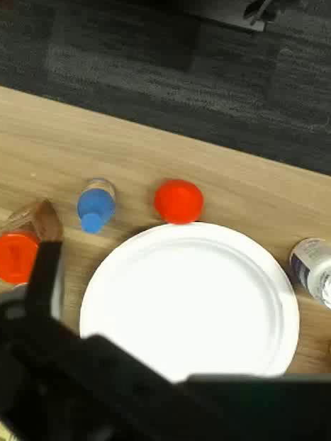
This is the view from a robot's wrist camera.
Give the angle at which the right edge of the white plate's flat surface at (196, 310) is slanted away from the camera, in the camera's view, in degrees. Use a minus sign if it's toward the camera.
7

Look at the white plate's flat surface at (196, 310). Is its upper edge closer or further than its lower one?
closer

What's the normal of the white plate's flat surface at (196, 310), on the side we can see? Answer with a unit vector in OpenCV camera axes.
x=0.05, y=0.28, z=-0.96

